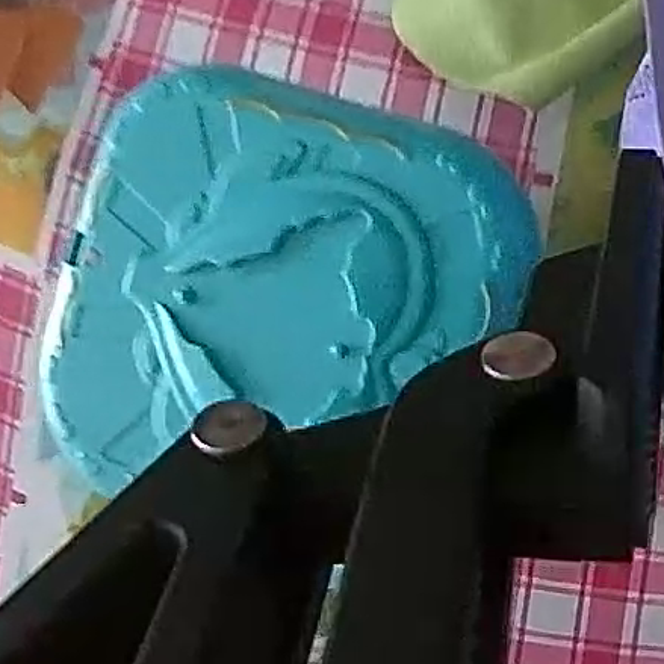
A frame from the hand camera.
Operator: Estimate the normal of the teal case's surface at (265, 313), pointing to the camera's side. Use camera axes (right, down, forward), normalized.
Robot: x=-0.25, y=-0.09, z=-0.96
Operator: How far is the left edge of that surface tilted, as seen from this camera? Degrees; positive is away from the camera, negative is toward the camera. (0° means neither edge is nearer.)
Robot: 19
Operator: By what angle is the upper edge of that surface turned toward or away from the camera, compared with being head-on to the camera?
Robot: Away from the camera by 6 deg.
